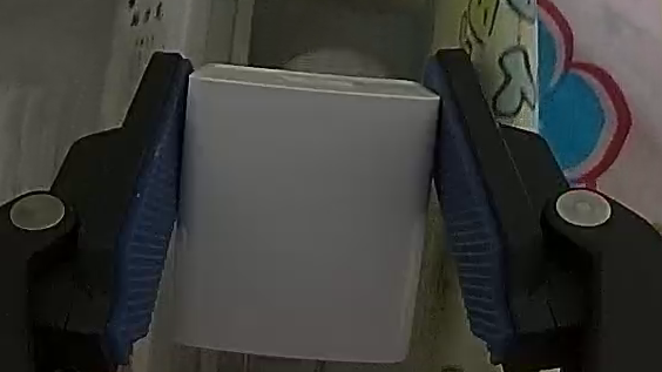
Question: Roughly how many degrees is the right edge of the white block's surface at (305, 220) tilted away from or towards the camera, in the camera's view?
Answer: Towards the camera by 3 deg.

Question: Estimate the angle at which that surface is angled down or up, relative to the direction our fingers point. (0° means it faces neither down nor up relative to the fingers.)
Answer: Up by 22 deg.

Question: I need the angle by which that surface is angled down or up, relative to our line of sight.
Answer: Down by 19 deg.

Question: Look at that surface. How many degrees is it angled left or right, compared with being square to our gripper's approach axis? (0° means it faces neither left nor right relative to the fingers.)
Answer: Left by 3 deg.

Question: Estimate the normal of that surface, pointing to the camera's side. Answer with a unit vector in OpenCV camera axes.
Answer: x=-0.02, y=0.27, z=-0.96

